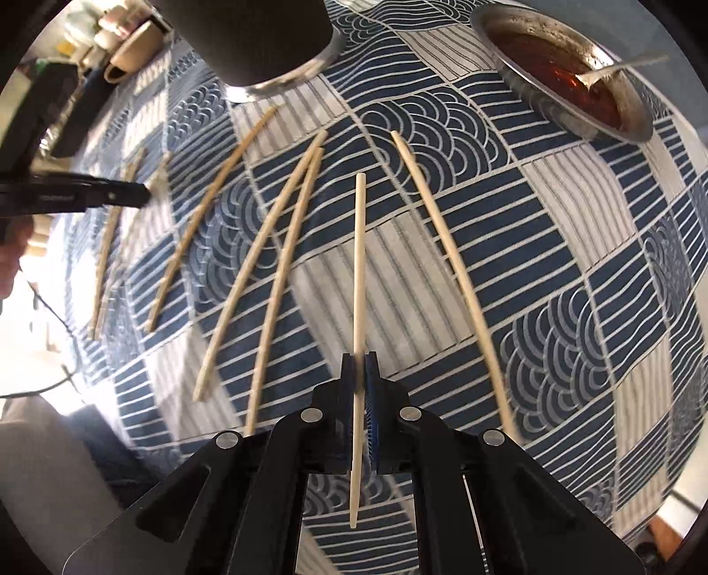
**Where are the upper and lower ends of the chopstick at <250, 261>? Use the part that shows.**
<325, 130> and <196, 401>

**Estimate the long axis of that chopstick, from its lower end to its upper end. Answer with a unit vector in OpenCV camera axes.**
(0.46, -0.89, -0.02)

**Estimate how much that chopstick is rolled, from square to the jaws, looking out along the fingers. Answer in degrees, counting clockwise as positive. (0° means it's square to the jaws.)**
28

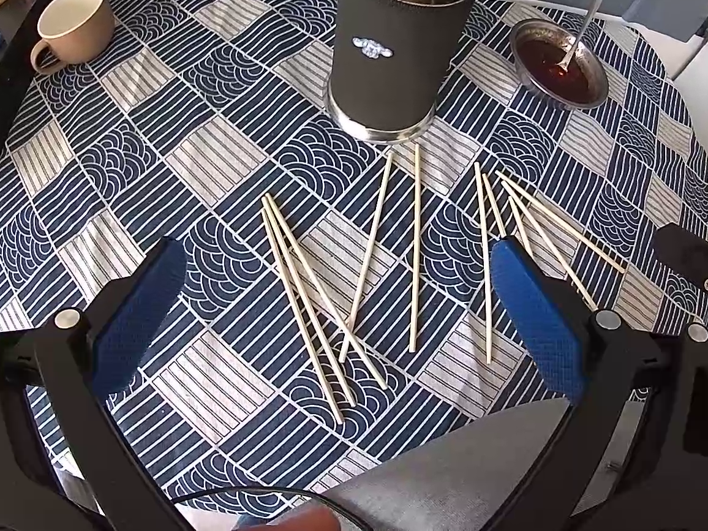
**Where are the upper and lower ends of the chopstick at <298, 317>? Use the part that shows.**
<262, 207> and <341, 424>

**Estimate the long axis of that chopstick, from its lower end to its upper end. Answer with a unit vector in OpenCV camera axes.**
(-0.36, -0.92, 0.16)

